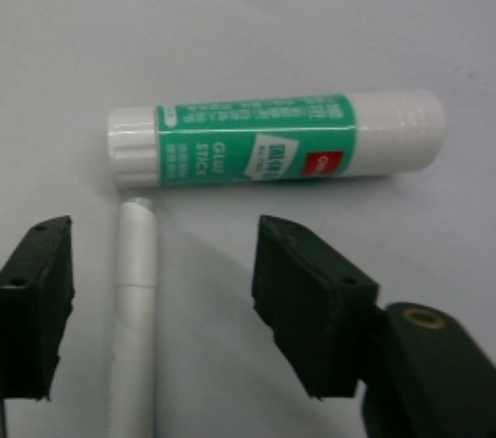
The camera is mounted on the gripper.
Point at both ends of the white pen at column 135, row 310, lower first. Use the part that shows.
column 131, row 437 and column 139, row 197
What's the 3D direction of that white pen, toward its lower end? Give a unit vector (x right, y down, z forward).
(0.04, 0.96, -0.28)
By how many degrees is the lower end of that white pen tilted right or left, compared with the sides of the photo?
2° left.
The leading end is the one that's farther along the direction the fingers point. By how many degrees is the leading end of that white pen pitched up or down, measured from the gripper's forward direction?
56° up.
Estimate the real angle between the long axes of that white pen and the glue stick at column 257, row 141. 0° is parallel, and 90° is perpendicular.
85°.
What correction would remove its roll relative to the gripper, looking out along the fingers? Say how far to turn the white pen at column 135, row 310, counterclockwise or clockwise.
Turn it 2° counterclockwise.
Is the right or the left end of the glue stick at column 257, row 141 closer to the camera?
Left.
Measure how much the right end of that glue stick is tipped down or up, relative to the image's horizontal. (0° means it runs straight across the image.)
4° up.
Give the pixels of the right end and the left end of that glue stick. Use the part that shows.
column 444, row 128 and column 108, row 152
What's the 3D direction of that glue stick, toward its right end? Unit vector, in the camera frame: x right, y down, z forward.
(0.97, -0.07, 0.24)
